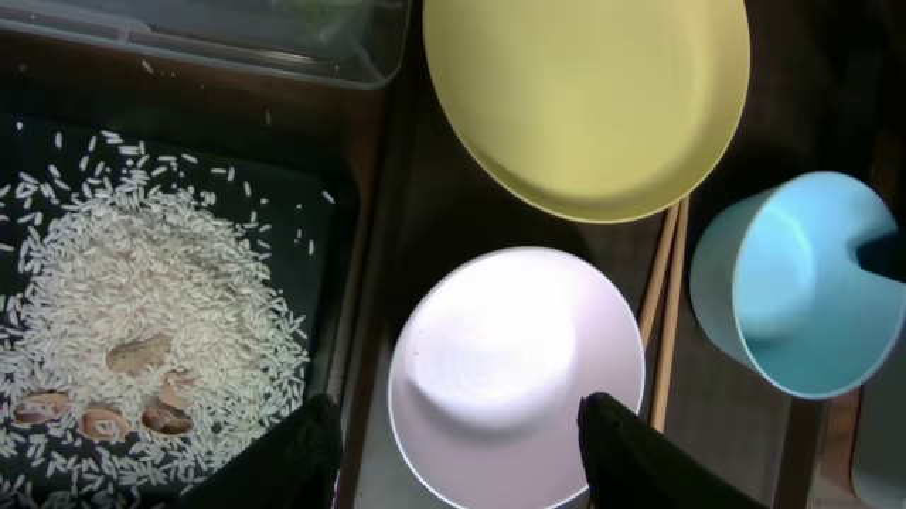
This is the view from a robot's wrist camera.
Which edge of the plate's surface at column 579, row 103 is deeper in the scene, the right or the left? the right edge
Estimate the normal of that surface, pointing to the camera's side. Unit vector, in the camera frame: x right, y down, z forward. (0.23, 0.04, -0.97)
